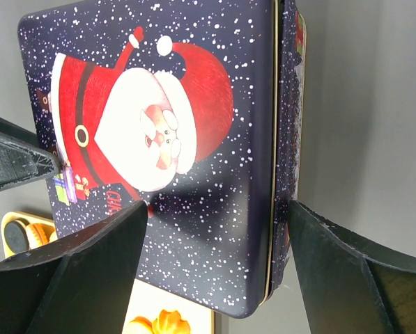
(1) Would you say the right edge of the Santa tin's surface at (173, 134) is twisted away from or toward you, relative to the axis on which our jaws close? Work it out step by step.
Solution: Normal (right, down, forward): x=-0.49, y=0.17, z=-0.86
Line between the fingertips: x=1.00, y=0.01, z=-0.04
Result: Toward
